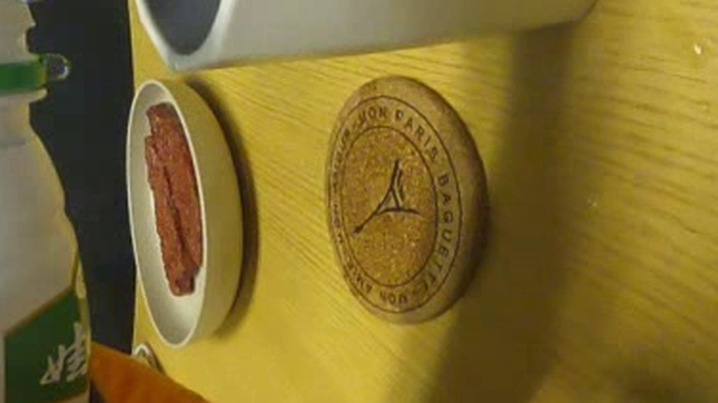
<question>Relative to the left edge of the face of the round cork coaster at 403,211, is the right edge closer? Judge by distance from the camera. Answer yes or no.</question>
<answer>yes</answer>
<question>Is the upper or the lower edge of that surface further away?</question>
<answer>lower</answer>
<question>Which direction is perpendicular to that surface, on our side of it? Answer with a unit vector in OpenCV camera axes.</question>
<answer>[-0.86, 0.14, -0.49]</answer>
